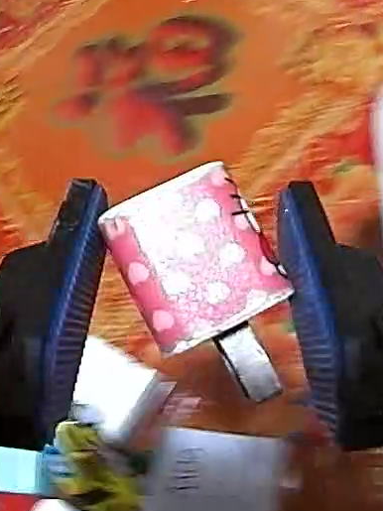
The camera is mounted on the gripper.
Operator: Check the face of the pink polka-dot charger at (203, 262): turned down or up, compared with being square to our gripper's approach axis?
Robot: up
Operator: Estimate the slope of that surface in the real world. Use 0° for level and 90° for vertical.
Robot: 24°
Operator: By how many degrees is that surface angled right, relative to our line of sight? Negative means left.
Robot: 0
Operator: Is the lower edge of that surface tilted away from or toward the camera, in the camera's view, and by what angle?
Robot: toward the camera by 7°
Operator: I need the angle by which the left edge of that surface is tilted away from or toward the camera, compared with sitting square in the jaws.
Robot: away from the camera by 2°
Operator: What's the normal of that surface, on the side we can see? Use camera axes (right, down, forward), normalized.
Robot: (-0.02, -0.13, -0.99)
